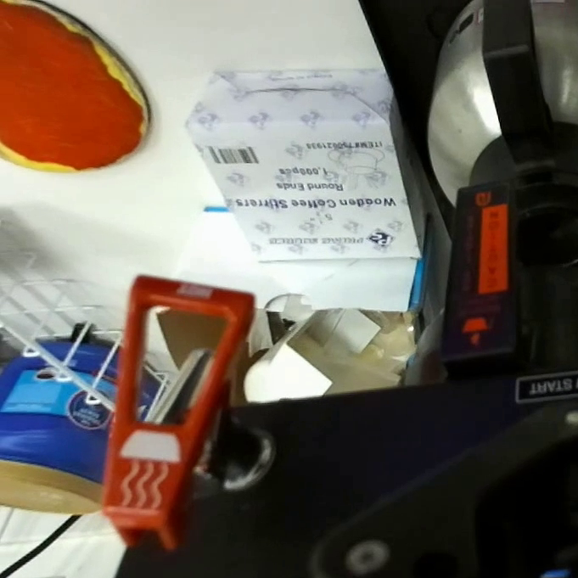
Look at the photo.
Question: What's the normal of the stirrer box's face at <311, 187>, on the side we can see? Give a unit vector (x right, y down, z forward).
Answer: x=-0.22, y=0.78, z=-0.59

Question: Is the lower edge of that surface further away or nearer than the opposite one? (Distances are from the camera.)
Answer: Further away

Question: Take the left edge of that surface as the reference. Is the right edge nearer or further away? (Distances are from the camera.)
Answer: Nearer

